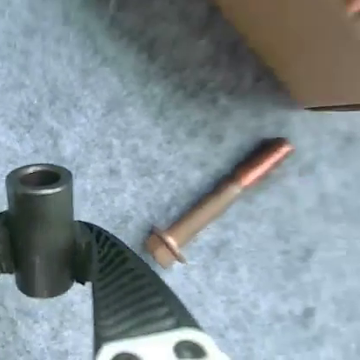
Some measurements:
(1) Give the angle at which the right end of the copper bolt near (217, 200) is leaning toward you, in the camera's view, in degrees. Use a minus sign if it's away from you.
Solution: -8
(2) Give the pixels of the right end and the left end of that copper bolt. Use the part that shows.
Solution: (286, 139) and (153, 257)
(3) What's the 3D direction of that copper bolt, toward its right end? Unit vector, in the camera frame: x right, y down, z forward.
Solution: [0.73, -0.67, 0.10]
